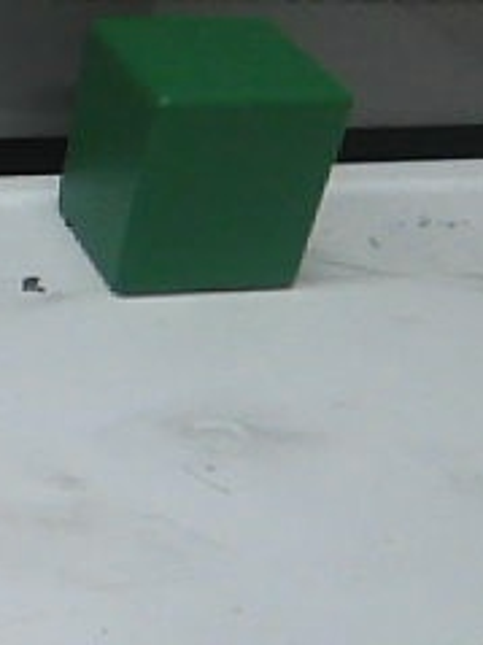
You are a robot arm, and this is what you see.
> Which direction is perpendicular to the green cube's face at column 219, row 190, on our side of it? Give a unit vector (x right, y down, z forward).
[0.37, 0.53, -0.77]
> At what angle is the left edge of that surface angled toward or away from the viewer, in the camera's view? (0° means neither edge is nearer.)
24° toward
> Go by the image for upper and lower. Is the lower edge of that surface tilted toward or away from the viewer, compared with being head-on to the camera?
away
